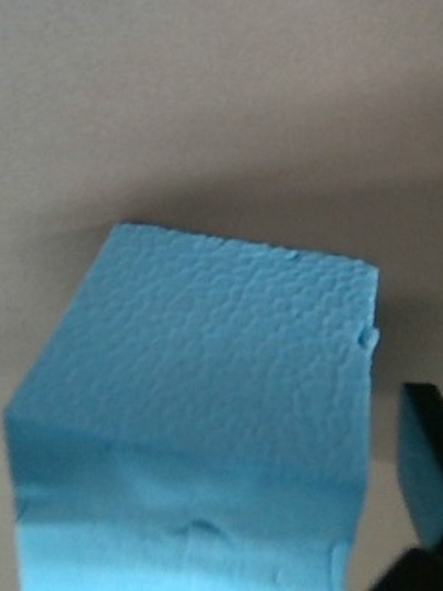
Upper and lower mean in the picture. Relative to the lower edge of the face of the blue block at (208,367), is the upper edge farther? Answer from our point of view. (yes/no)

Yes.

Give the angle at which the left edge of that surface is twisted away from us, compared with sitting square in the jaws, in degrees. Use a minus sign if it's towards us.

-5

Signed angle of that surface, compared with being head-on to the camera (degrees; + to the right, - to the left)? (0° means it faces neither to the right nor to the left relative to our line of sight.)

3

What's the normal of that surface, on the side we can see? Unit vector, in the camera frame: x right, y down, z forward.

(0.05, -0.74, -0.67)

